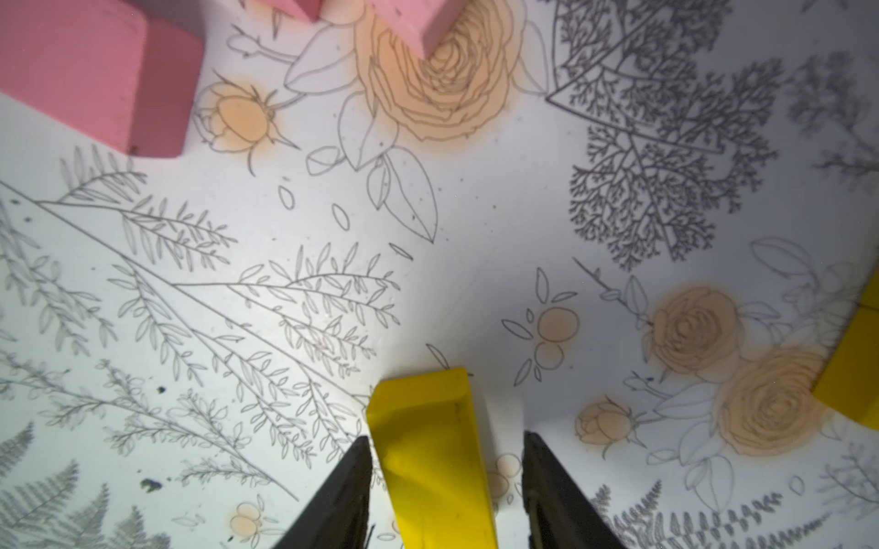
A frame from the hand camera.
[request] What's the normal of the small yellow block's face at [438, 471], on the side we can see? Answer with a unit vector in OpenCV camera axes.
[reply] [-0.03, 0.19, -0.98]
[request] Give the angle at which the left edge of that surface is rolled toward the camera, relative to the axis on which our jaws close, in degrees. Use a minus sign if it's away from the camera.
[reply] -1
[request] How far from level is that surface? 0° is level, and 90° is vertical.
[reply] 4 degrees.
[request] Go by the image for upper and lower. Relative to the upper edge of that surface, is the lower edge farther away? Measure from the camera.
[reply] Yes.
